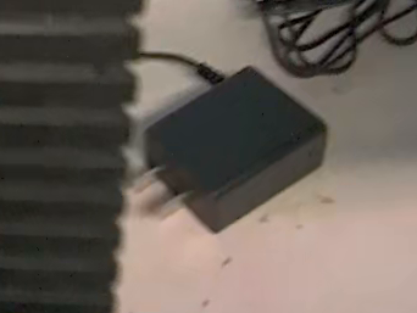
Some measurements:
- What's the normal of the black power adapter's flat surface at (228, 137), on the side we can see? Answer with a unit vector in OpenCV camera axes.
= (0.02, -0.54, -0.84)
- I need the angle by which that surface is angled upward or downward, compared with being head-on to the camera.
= 34° upward.
